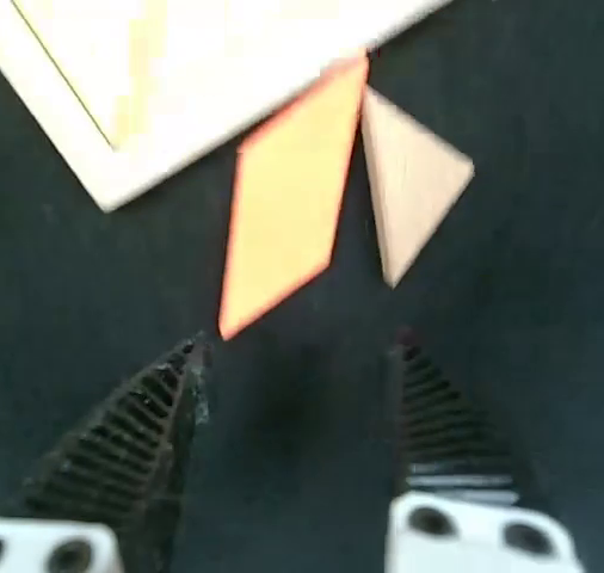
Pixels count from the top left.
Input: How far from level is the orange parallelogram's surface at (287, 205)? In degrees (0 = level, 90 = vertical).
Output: 1°
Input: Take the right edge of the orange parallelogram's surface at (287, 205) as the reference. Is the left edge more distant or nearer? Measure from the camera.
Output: nearer
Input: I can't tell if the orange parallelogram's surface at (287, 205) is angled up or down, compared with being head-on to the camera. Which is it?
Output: down
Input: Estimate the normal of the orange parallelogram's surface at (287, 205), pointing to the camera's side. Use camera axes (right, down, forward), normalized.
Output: x=0.21, y=0.39, z=-0.89
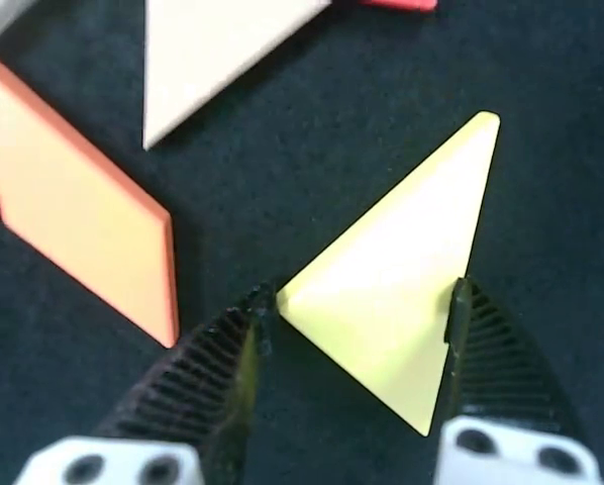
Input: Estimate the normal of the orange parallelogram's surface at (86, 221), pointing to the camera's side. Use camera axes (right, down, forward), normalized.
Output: x=-0.02, y=0.46, z=-0.89
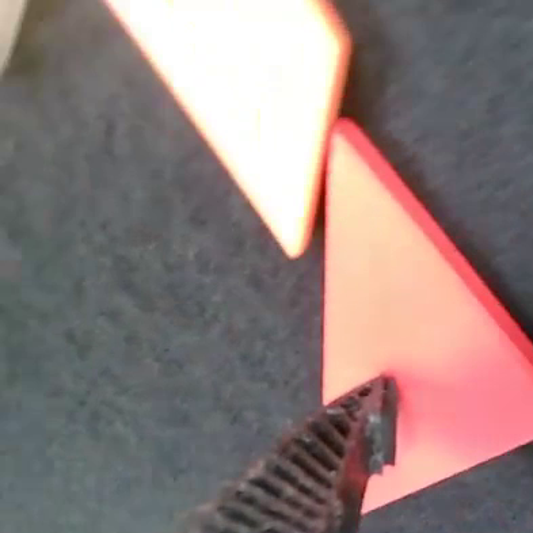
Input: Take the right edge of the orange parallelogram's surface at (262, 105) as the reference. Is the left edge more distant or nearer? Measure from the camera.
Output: more distant
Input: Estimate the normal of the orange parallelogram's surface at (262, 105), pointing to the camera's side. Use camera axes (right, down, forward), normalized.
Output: x=-0.41, y=0.48, z=-0.78
